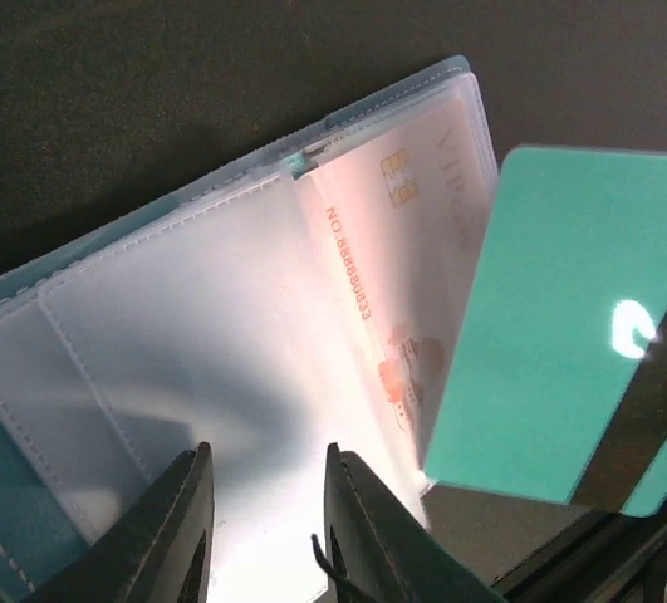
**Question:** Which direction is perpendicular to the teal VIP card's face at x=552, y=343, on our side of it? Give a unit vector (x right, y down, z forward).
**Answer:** [-0.09, 0.45, -0.89]

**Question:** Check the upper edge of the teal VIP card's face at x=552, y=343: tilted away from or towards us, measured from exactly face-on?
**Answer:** Towards us

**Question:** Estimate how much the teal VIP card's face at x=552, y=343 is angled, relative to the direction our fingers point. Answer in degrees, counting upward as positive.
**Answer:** -2

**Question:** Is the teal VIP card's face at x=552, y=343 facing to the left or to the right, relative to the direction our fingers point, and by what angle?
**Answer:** 11° to the left

